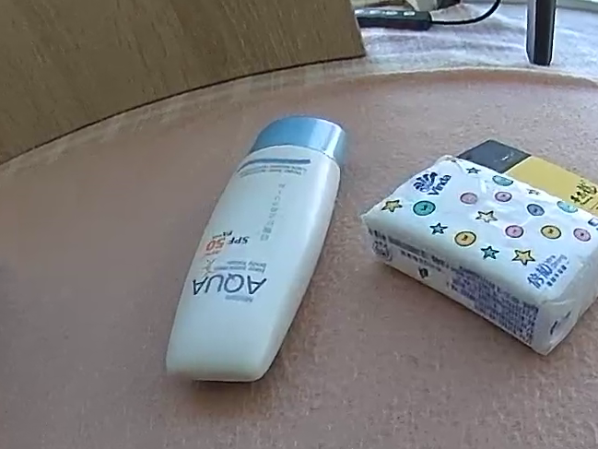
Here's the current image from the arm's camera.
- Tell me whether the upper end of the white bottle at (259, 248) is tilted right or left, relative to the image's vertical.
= Right.
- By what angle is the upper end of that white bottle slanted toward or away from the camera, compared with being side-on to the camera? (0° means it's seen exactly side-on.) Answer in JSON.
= {"direction": "away", "degrees": 41}
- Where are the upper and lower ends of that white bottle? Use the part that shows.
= (313, 114) and (207, 385)
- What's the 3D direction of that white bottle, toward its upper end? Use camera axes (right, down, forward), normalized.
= x=0.24, y=-0.71, z=0.67
